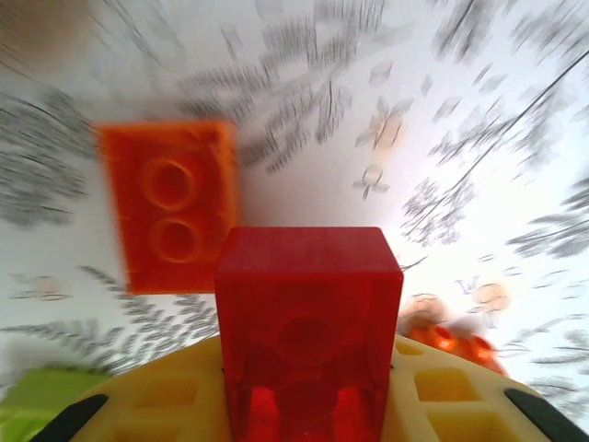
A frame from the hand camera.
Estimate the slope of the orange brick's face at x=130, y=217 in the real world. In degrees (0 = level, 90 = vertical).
5°
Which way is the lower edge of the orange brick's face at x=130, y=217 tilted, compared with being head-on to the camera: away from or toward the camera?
Away from the camera
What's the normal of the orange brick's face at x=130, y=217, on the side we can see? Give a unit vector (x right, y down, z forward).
[-0.04, 0.27, -0.96]
